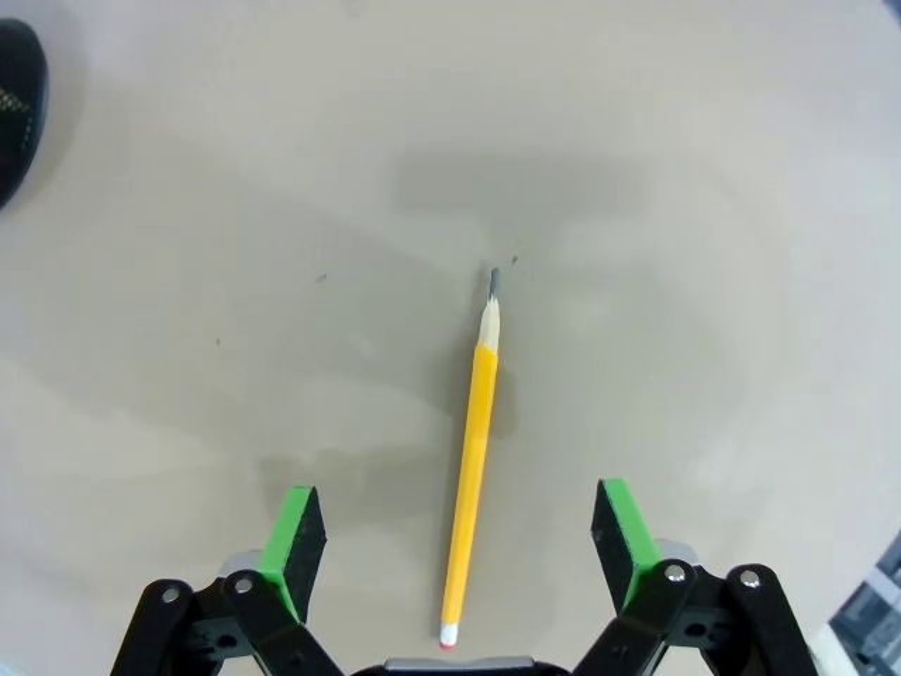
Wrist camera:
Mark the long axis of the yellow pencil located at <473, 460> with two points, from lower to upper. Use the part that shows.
<446, 650> and <497, 269>
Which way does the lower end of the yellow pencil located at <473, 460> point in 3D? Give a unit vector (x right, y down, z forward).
[-0.10, 0.96, 0.25]
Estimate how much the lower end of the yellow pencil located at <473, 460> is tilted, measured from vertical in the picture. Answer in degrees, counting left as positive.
8
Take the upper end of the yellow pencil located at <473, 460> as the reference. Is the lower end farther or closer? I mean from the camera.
farther
